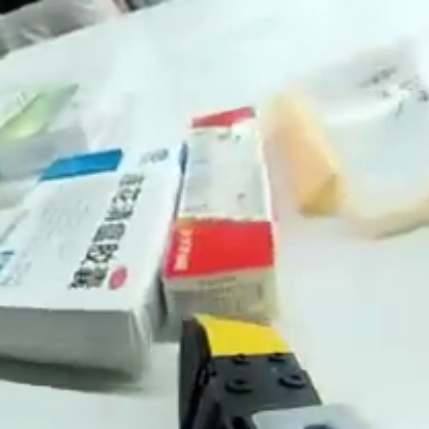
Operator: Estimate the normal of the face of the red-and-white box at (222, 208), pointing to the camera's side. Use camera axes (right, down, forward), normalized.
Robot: [-0.07, -0.84, -0.54]
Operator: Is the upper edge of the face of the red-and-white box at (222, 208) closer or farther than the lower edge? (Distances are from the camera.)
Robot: Farther
